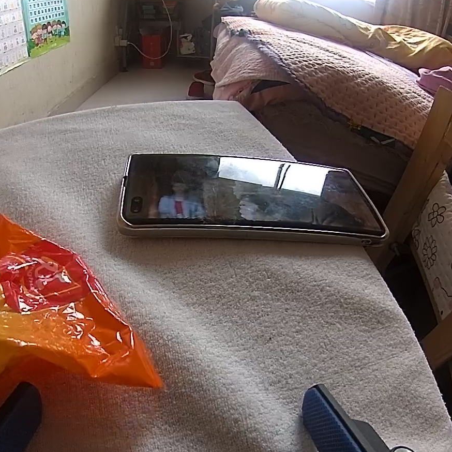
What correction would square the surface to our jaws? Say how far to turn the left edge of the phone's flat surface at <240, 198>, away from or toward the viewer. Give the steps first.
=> Normal (right, down, forward): x=0.14, y=-0.72, z=-0.68
Line between the fingertips: x=0.99, y=0.02, z=0.17
Result: 0°
